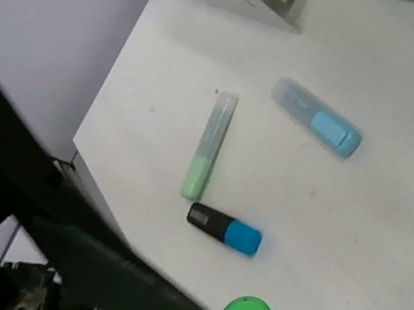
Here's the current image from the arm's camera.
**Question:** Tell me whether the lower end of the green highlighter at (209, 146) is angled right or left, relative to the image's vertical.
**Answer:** Left.

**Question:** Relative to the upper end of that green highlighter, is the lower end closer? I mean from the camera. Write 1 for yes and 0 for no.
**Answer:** 1

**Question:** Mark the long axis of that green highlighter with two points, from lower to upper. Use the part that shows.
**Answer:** (188, 199) and (231, 92)

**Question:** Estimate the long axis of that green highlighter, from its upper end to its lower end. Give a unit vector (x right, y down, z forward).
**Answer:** [-0.38, 0.91, -0.16]

